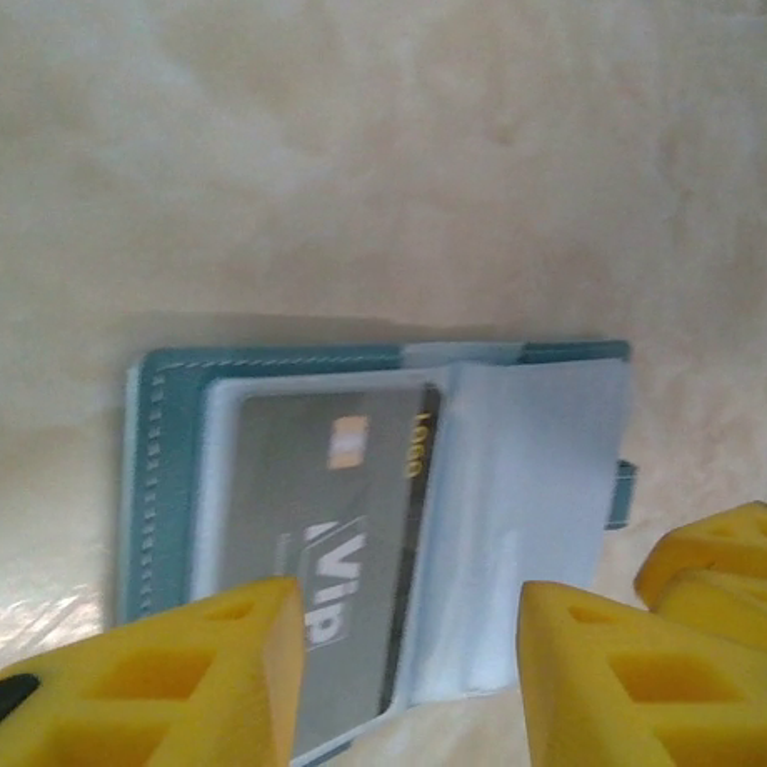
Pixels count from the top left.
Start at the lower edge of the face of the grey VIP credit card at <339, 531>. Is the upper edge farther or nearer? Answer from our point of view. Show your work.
Normal (right, down, forward): [0.62, 0.23, -0.75]
Result: nearer

